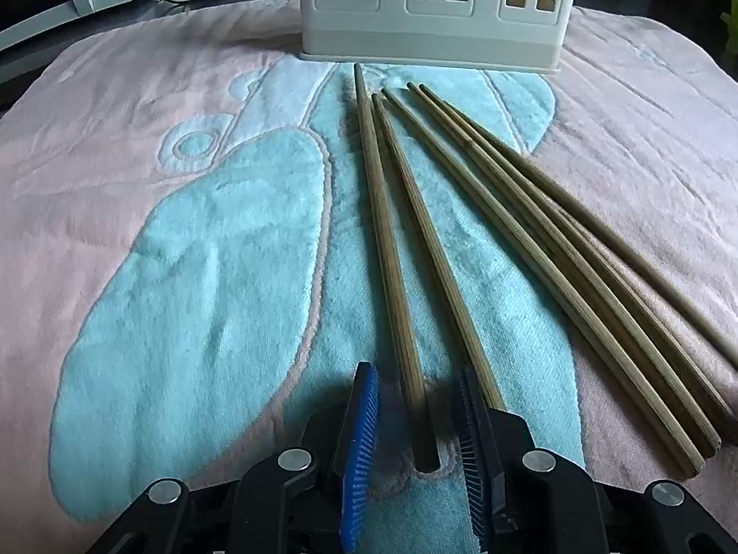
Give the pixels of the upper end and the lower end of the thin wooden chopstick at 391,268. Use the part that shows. 357,64 and 428,471
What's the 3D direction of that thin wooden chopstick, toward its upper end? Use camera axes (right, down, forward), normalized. [-0.11, -0.80, 0.59]
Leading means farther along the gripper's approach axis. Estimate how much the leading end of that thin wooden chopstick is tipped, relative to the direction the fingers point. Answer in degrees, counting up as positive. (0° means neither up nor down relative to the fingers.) 37
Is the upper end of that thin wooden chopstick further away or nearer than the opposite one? further away
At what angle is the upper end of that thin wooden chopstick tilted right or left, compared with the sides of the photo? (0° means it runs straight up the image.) left by 10°
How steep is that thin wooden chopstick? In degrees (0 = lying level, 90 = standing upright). 1°
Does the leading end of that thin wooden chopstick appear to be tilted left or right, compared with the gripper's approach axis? left
